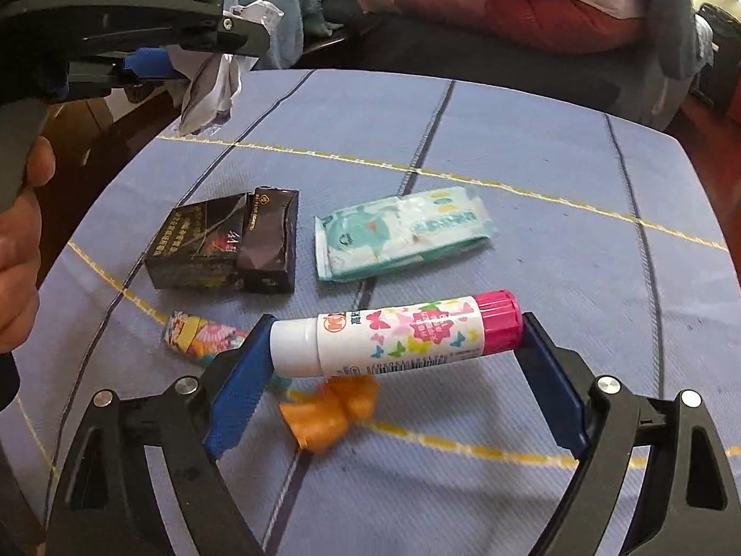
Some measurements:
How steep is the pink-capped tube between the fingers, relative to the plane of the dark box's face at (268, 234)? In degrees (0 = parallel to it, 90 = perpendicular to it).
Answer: 3°
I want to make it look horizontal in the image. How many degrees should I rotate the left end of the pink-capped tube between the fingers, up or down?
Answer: turn it up by 7°
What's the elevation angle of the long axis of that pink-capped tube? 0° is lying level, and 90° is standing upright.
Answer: 2°
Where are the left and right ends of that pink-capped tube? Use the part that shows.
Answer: (270, 349) and (521, 318)
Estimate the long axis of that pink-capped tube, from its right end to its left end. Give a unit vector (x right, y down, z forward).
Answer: [-0.99, 0.11, 0.03]
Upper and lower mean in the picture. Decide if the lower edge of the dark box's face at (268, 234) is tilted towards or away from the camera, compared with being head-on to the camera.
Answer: towards
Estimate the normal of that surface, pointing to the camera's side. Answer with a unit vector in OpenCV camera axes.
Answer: [-0.02, -0.49, -0.87]
